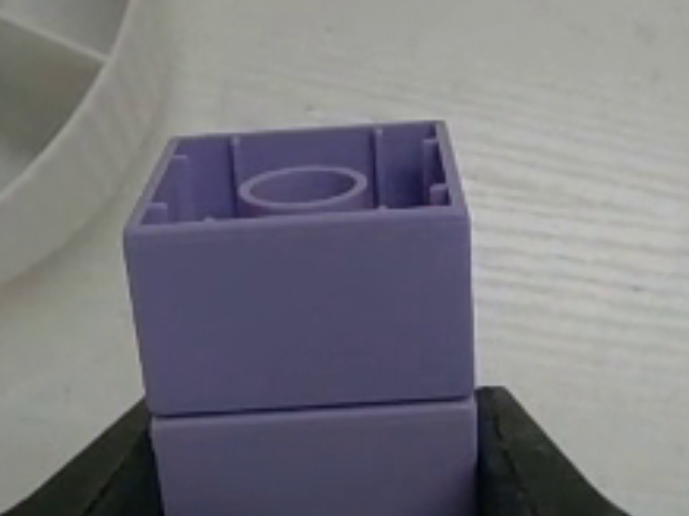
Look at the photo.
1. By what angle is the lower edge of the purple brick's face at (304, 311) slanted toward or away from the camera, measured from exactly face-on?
away from the camera by 24°
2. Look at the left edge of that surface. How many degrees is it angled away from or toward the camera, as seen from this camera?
away from the camera by 3°
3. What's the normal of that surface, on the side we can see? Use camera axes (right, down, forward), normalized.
[-0.03, 0.36, -0.93]
